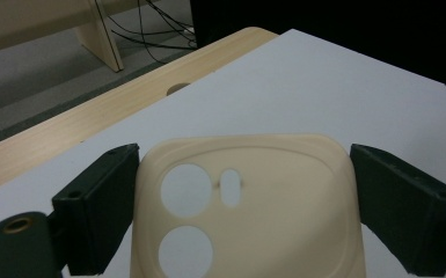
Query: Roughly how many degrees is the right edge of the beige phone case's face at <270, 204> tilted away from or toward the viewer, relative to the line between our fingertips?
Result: 3 degrees toward the viewer
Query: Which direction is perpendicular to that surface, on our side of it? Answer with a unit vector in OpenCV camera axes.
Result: x=-0.05, y=-0.15, z=-0.99
